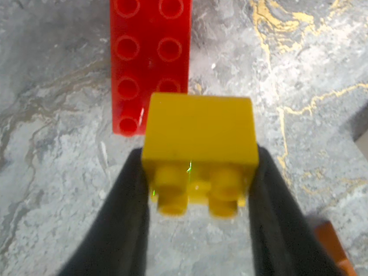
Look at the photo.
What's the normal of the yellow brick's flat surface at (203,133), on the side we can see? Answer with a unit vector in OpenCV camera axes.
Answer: (-0.02, -0.45, -0.89)
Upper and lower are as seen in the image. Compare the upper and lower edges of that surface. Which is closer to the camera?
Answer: lower
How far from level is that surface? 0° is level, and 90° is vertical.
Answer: 65 degrees
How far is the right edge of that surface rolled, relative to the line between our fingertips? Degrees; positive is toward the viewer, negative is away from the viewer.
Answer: -2
